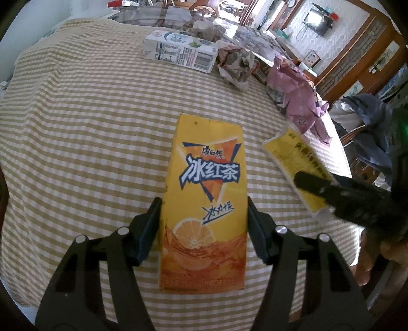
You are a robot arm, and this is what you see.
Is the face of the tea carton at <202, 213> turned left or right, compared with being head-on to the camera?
Right
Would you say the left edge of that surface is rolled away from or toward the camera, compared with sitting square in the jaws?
Toward the camera
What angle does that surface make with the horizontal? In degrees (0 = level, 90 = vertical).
4 degrees
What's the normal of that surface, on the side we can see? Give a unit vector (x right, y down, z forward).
[0.22, -0.38, -0.90]
